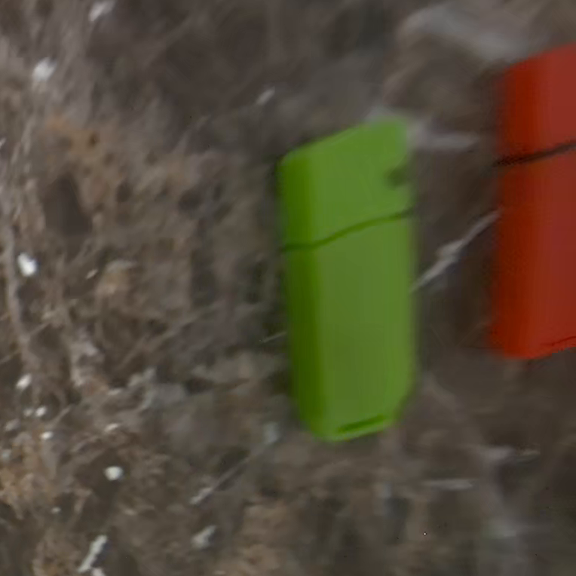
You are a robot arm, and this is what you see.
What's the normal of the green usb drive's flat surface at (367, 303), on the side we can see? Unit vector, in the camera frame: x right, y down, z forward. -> x=0.60, y=0.08, z=-0.80
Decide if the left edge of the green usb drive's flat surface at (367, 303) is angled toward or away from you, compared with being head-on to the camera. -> toward
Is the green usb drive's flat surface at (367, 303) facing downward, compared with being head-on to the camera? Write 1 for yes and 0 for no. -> 1
